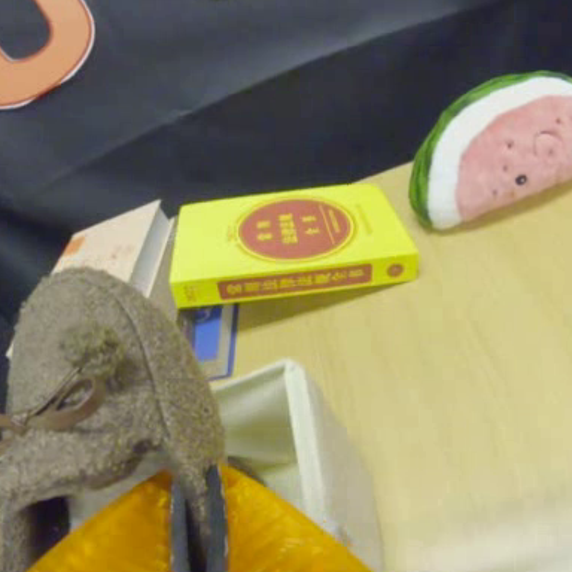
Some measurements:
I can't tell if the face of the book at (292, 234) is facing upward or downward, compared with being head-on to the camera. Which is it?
Up
